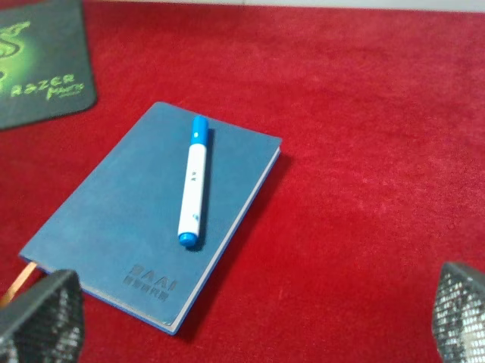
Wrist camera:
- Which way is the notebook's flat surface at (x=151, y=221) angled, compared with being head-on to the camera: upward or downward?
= Upward.
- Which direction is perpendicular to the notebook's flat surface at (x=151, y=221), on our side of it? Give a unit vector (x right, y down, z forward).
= [-0.06, -0.63, -0.78]
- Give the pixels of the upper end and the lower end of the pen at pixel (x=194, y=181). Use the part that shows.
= (x=202, y=116) and (x=186, y=246)
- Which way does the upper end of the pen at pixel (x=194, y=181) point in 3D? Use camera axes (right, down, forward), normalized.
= [0.03, -0.78, 0.63]
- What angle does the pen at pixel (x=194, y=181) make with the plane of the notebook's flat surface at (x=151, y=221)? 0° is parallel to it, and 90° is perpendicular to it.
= 0°.
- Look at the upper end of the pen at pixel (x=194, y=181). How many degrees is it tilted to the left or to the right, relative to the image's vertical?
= To the right by 7°.
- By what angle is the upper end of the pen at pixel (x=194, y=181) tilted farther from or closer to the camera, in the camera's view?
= Farther from the camera by 39°.
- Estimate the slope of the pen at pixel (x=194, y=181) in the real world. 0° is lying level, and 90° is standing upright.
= 1°.
